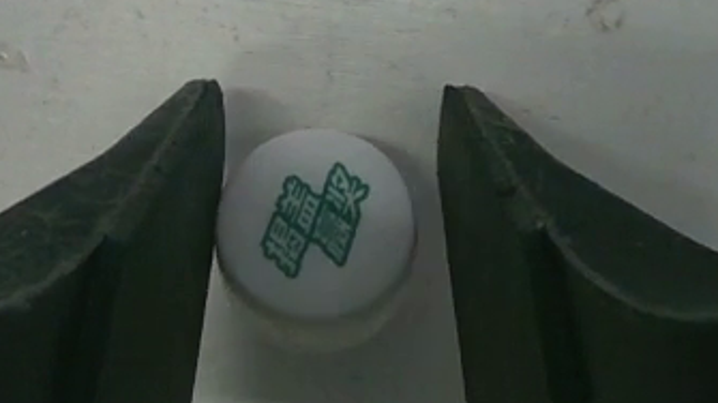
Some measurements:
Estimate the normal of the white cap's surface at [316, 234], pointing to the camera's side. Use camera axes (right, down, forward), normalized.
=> [-0.01, -0.08, -1.00]
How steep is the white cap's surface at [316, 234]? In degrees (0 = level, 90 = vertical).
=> 16 degrees
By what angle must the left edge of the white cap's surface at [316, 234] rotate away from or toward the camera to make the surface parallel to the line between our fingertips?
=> turn it toward the camera by 1 degree
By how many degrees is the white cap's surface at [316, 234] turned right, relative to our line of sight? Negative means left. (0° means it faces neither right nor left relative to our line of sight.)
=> -3
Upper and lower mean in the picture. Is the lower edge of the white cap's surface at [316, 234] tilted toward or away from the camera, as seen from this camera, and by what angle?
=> toward the camera by 2 degrees
